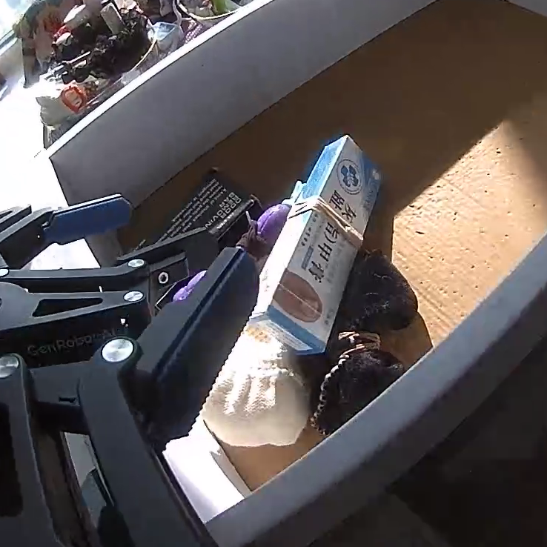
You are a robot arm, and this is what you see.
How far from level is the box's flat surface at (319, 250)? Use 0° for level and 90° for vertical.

56°

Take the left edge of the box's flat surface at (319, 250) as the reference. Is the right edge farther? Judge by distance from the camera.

yes

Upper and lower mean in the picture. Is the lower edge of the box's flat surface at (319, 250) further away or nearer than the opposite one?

nearer

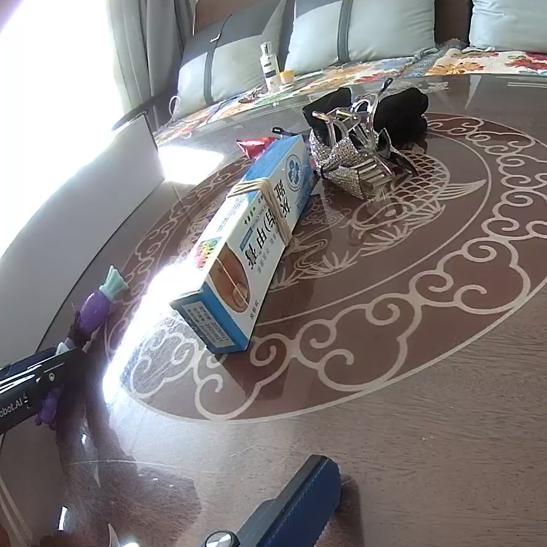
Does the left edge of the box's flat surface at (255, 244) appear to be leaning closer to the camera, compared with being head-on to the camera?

yes

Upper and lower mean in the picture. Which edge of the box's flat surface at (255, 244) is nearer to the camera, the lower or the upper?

lower

